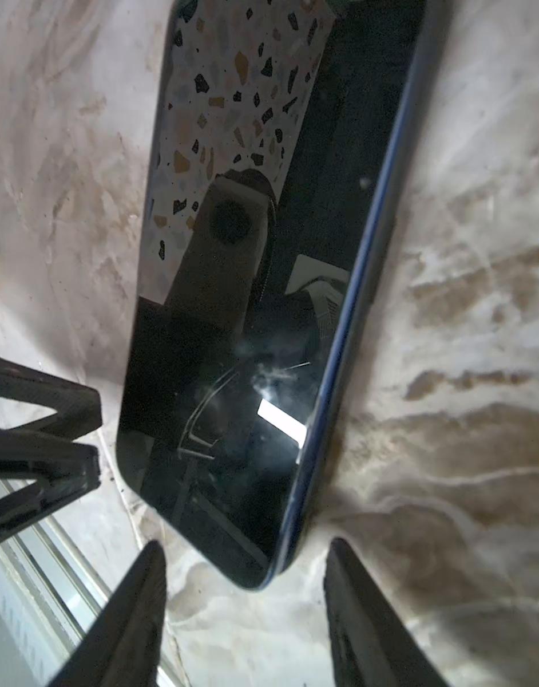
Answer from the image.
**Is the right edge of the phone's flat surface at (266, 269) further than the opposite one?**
no

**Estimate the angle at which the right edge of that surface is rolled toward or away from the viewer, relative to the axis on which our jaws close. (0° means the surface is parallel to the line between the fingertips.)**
36° toward the viewer

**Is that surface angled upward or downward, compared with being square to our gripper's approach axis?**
upward

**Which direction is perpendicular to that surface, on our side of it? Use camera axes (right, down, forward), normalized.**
x=-0.53, y=0.11, z=-0.84

